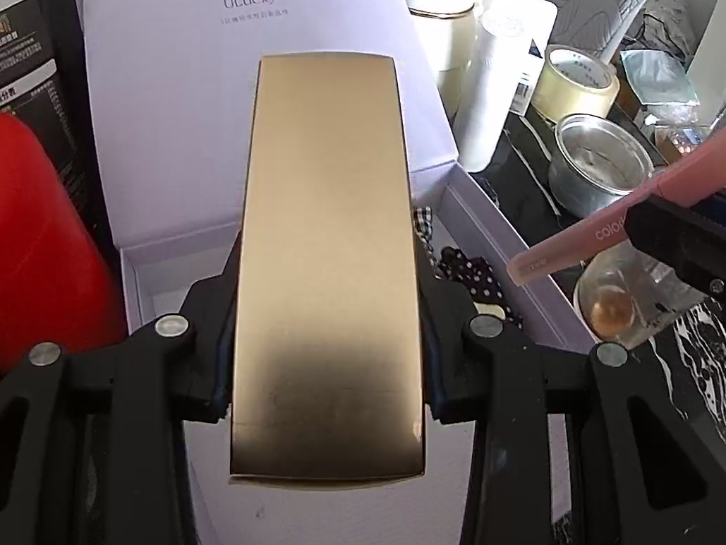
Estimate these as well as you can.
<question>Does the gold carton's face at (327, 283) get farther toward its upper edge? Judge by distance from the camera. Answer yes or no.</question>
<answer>Yes</answer>
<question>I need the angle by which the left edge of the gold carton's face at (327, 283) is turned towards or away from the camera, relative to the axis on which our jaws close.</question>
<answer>0°</answer>
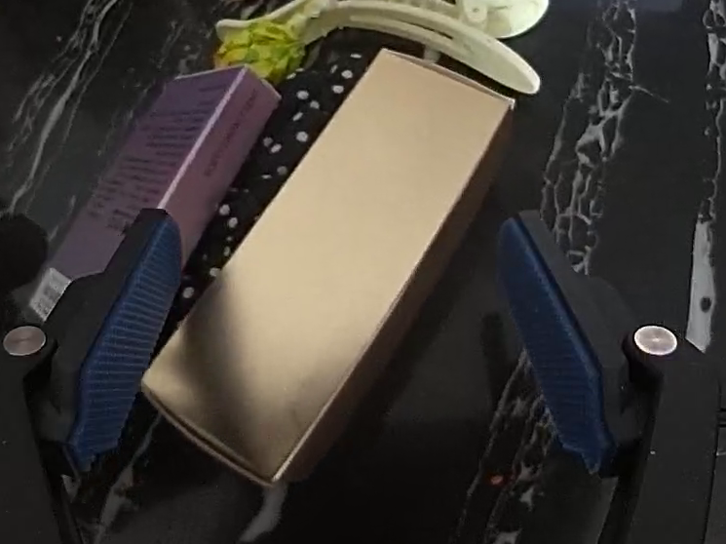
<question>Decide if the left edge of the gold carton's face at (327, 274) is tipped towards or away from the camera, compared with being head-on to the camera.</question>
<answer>Away</answer>
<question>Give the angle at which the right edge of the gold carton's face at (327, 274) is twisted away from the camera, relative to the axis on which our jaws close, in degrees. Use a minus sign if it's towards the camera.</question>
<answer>-9</answer>
